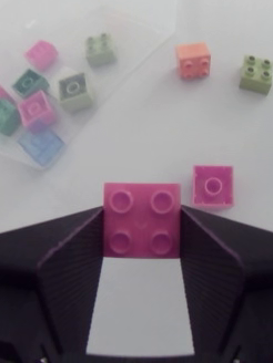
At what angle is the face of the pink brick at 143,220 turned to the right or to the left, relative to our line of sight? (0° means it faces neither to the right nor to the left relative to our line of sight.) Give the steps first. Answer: Normal (right, down, forward): [-0.05, -0.09, -1.00]
Result: left by 1 degree
